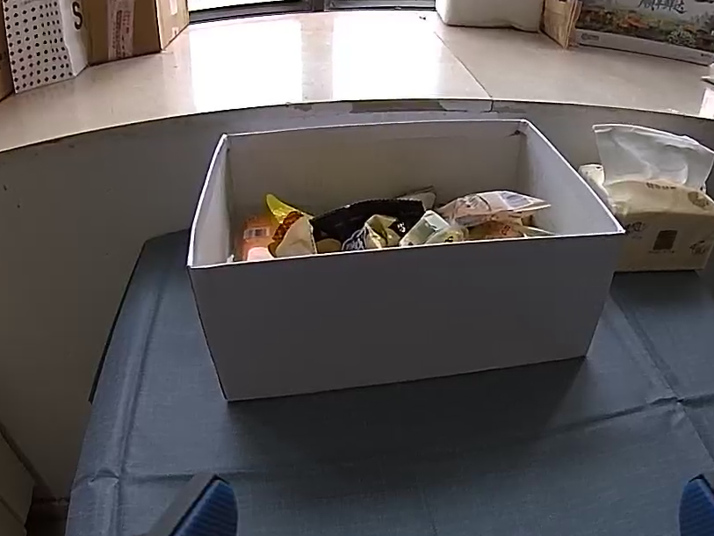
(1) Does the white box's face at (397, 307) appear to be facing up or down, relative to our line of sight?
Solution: Down.
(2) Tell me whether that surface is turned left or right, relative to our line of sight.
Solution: Right.
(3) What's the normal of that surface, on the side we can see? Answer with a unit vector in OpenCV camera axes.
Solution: x=0.11, y=0.59, z=-0.80
